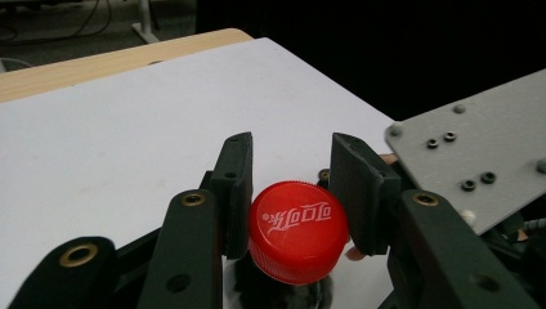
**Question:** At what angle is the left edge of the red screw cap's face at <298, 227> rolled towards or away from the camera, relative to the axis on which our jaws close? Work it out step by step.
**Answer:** Normal (right, down, forward): [0.04, -0.67, -0.74]
Line between the fingertips: [1.00, 0.00, 0.00]
Result: Towards by 2 degrees.

